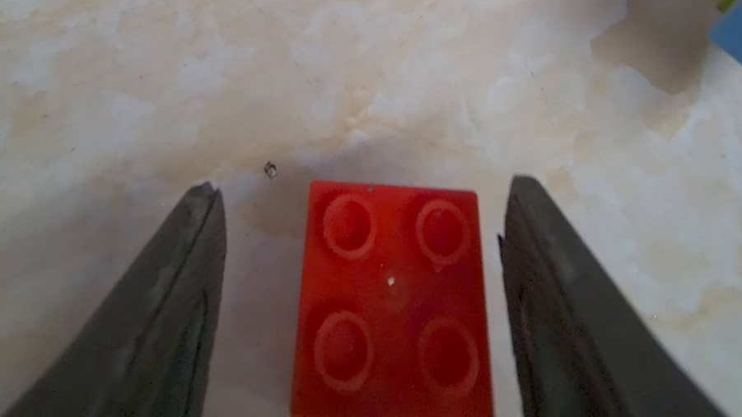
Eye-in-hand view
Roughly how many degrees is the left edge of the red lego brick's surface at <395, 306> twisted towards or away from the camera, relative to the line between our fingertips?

1° towards

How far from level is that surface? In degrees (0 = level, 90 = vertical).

3°

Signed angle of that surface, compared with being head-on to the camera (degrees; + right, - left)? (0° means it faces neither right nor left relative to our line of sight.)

4

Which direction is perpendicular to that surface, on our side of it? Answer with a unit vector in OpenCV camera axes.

(0.04, -0.25, -0.97)

